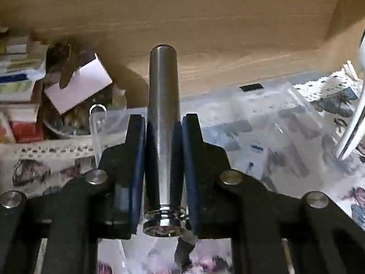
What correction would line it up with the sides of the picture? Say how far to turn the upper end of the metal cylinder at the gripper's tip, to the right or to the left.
0 deg
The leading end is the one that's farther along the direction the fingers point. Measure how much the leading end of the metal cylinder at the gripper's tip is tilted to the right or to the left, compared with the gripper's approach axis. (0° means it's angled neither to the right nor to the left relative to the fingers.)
0 deg
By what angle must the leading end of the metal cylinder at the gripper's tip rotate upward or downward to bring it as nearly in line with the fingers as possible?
Turn it downward by 33 deg
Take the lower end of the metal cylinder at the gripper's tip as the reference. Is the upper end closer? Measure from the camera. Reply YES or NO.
NO
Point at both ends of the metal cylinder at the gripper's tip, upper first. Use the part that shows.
[163, 45] and [164, 236]
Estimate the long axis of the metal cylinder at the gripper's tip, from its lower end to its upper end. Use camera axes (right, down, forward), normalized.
[-0.04, -0.91, 0.42]
